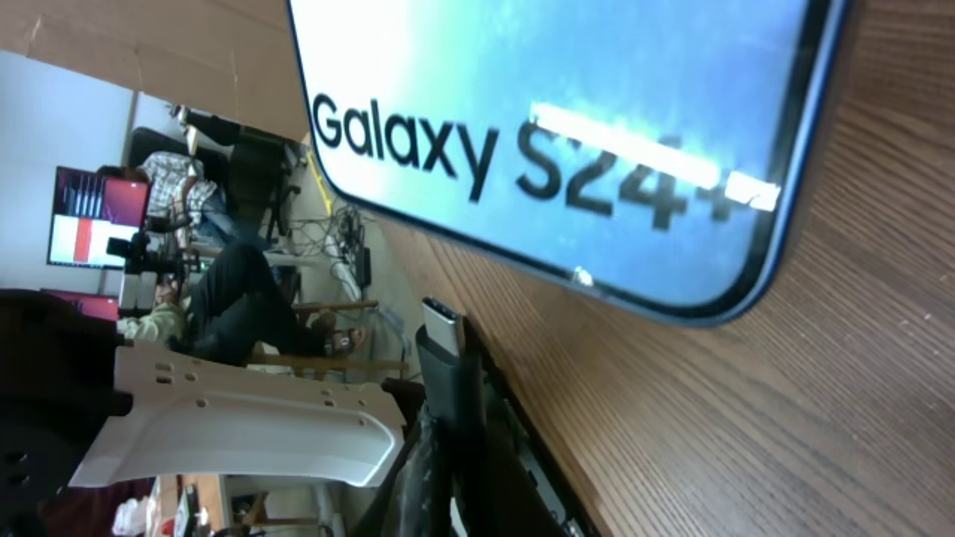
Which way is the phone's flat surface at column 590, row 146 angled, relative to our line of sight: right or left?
Left.
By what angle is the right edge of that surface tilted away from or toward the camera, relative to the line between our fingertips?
42° toward.
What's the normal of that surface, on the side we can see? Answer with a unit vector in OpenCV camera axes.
x=-0.66, y=0.29, z=-0.69
